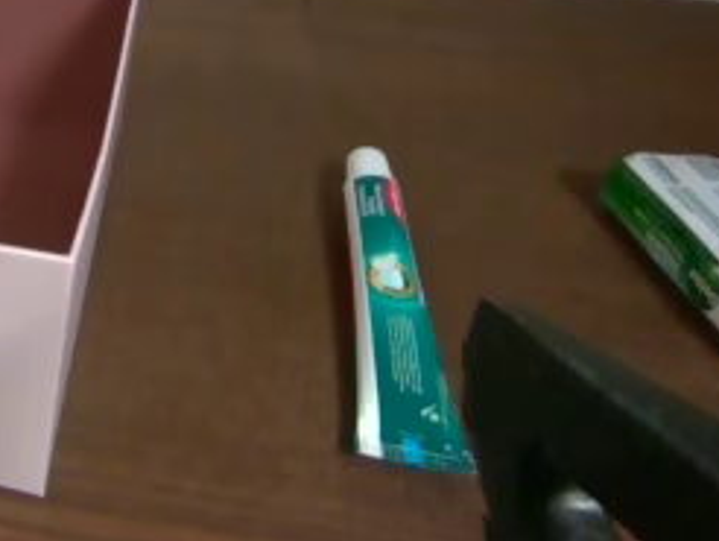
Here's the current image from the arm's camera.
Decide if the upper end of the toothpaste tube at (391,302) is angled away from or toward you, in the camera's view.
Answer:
Away from me
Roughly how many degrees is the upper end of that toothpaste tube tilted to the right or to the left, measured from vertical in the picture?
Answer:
8 degrees to the left
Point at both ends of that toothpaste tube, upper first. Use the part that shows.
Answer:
(368,149) and (415,471)
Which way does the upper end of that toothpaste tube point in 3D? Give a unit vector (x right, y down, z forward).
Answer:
(-0.05, -0.74, 0.67)
